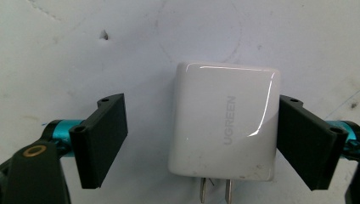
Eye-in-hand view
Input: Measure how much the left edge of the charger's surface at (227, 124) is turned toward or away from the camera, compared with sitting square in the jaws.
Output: Toward the camera by 1°.
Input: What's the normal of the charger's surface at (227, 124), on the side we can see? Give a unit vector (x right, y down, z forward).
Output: [0.02, -0.04, -1.00]
